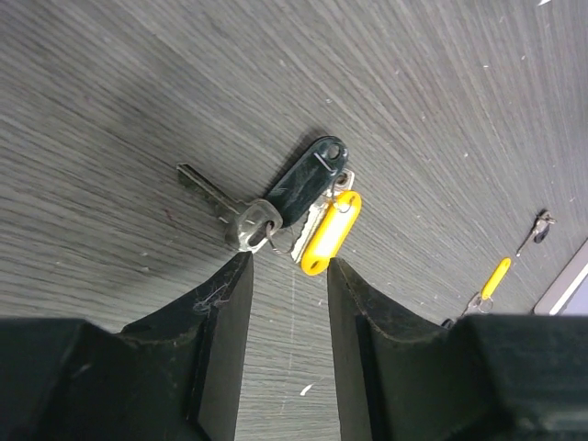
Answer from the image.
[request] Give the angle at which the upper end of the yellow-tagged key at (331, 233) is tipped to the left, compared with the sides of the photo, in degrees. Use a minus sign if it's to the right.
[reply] -31
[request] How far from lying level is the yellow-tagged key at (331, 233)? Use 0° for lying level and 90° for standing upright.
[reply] 4°
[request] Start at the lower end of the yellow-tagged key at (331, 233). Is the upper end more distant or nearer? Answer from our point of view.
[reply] nearer
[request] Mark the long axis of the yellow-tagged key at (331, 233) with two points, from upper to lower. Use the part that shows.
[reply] (356, 191) and (307, 274)
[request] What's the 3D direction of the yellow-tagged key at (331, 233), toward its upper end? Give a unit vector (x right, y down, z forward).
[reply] x=0.49, y=-0.86, z=-0.16
